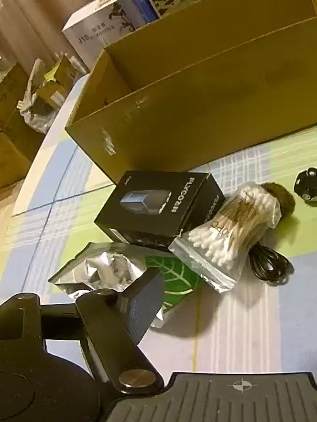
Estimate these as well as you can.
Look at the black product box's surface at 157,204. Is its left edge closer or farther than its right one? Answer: Farther.
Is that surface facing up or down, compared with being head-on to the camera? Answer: Up.
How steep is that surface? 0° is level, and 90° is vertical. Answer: 1 degree.
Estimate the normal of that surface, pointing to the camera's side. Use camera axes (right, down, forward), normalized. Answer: x=-0.52, y=-0.58, z=-0.62
